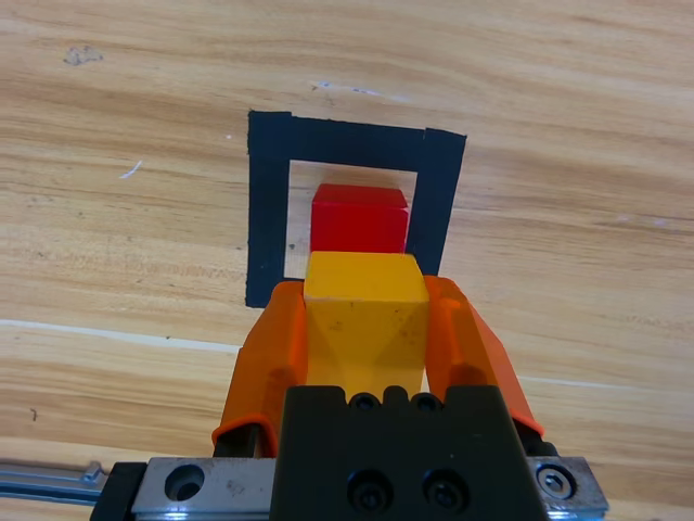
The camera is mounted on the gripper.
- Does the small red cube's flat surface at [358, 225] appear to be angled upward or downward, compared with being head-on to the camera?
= Down
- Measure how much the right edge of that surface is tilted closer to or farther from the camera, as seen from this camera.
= Closer by 2°
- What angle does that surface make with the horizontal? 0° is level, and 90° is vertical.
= 1°
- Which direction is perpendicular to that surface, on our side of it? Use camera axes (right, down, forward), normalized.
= (-0.05, 0.37, -0.93)
